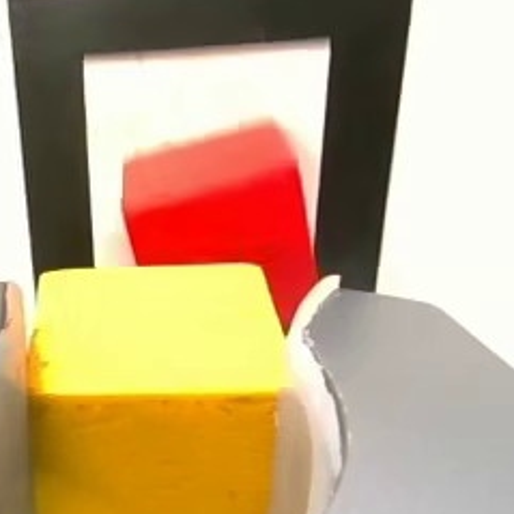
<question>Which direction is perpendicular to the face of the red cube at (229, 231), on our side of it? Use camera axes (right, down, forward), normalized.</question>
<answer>x=0.17, y=0.34, z=-0.92</answer>
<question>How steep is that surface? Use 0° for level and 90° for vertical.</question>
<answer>4 degrees</answer>
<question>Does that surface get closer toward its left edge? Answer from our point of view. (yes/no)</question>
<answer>Yes</answer>
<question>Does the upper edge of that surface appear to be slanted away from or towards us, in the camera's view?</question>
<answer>Towards</answer>
